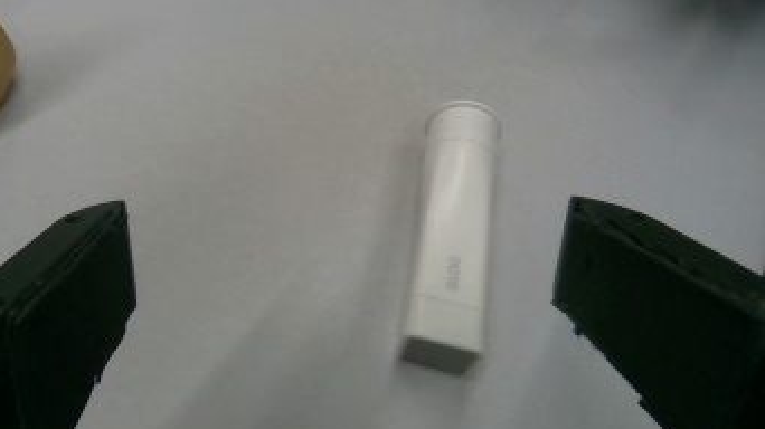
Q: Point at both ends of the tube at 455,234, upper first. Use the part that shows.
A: 469,101 and 440,371
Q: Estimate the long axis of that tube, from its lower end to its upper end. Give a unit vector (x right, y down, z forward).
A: [0.17, -0.79, 0.58]
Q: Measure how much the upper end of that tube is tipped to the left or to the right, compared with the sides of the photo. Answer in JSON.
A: {"direction": "right", "degrees": 6}
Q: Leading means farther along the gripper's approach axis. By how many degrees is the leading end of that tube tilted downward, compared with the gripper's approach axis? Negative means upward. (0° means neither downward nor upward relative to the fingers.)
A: -34
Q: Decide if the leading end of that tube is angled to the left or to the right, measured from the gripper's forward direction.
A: right
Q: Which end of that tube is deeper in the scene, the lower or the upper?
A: upper
